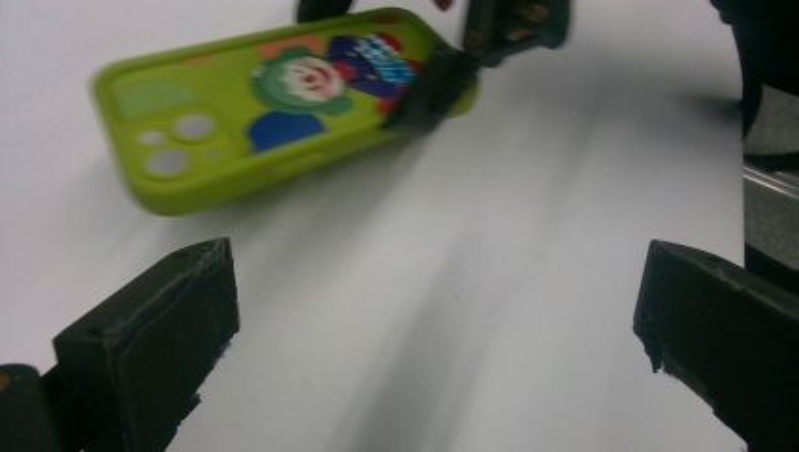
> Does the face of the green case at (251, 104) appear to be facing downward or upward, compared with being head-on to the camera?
Upward.
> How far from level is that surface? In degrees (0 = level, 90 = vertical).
2 deg.
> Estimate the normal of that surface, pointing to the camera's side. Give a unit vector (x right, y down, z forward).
[0.12, -0.56, -0.82]
